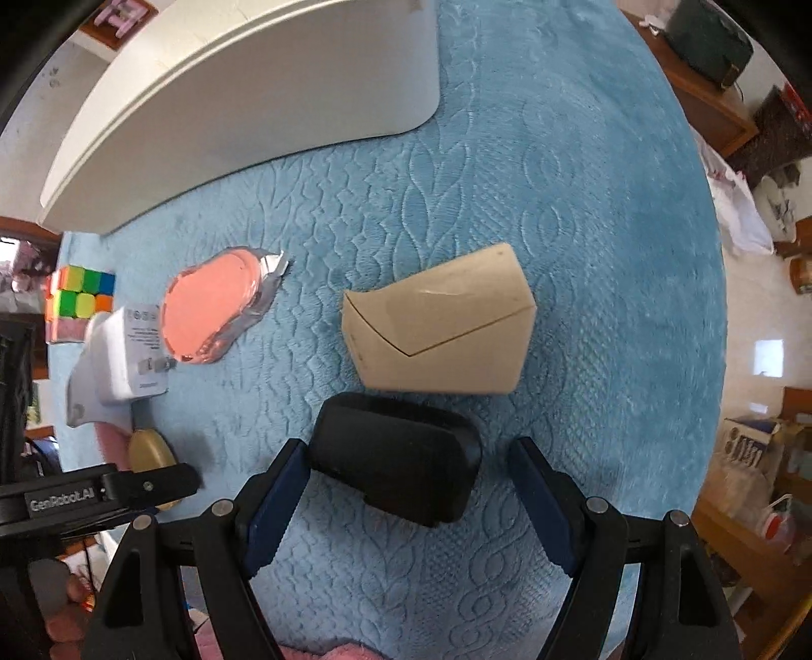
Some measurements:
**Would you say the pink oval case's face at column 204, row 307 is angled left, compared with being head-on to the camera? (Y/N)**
Y

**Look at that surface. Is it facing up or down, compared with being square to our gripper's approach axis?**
up

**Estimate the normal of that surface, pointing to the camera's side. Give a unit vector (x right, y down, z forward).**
x=-0.17, y=-0.06, z=-0.98

